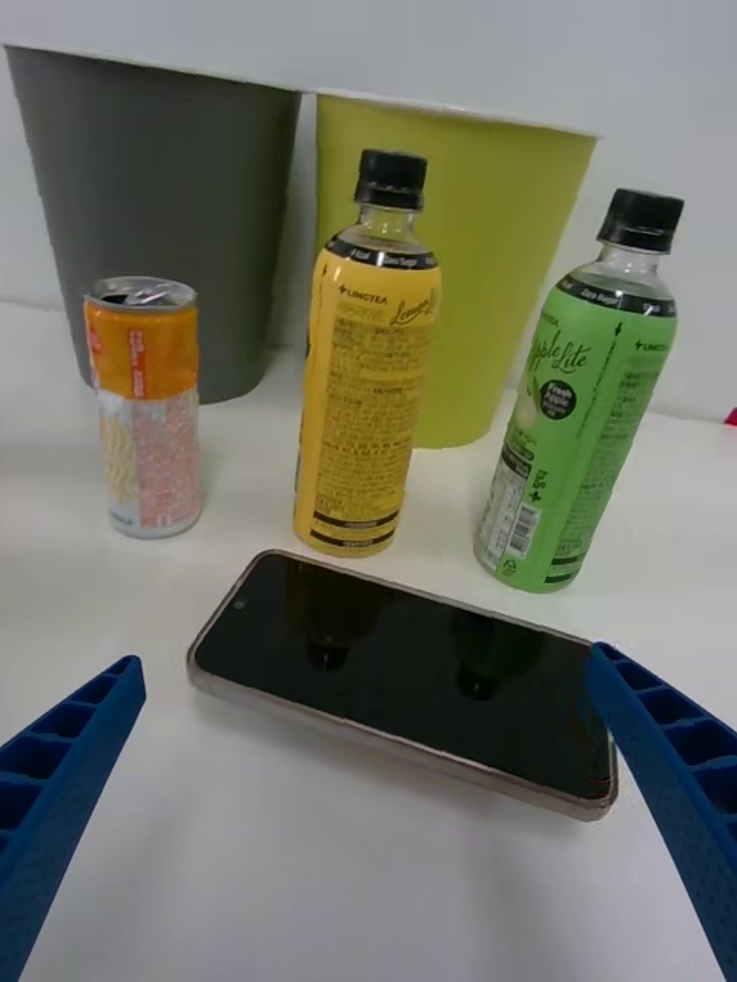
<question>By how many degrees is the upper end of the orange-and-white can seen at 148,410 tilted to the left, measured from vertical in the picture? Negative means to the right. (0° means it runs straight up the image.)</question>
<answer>4</answer>
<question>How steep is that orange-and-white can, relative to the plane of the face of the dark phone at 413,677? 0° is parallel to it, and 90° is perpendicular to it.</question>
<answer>89°</answer>
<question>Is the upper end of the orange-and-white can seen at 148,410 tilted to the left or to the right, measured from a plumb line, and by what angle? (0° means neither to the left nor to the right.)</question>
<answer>1° left</answer>
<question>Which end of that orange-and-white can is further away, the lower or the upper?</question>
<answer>lower</answer>
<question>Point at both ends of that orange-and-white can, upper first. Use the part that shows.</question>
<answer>139,276 and 158,536</answer>
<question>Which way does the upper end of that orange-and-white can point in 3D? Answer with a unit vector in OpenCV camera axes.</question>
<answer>(0.12, -0.84, -0.53)</answer>
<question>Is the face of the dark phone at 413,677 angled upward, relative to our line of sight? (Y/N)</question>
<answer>Y</answer>
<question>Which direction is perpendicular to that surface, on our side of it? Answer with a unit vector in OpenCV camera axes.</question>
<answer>(0.13, -0.83, -0.54)</answer>
